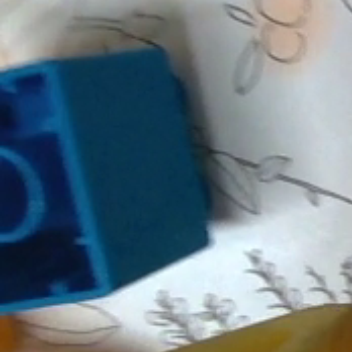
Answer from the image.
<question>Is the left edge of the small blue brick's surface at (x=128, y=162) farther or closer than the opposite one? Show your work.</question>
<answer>Normal (right, down, forward): [0.72, -0.13, -0.68]
Result: Closer</answer>
